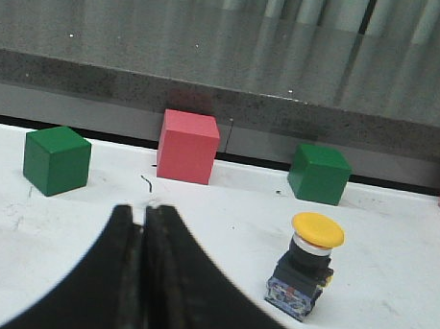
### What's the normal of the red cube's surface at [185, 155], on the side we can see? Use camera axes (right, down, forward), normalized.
[0.11, 0.47, -0.88]

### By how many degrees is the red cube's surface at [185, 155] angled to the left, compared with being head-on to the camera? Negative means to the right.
-3

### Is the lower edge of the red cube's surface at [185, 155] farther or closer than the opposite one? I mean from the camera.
Farther.

